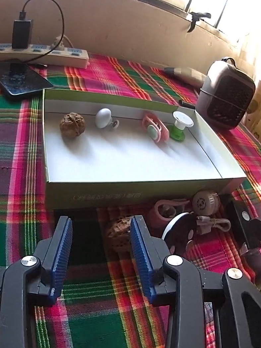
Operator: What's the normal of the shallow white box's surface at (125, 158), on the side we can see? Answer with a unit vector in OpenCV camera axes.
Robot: [0.35, -0.63, -0.69]
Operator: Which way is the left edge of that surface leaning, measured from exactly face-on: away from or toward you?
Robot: Toward.
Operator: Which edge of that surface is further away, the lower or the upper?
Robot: The upper edge.
